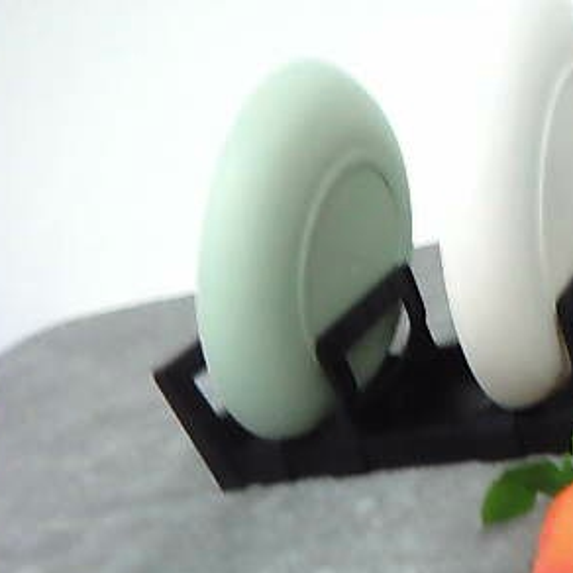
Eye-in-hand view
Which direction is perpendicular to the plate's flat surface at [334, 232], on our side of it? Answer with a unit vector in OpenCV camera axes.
[0.84, 0.16, -0.51]
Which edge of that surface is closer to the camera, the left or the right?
Left
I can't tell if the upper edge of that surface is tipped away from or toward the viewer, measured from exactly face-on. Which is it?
Toward
